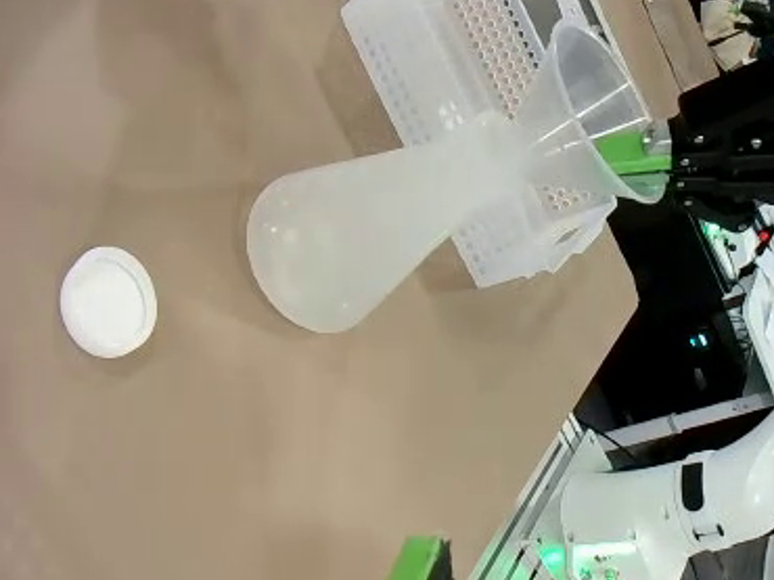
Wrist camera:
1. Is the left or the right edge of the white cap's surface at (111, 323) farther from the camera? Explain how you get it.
Normal (right, down, forward): x=0.74, y=-0.28, z=-0.61
Result: right
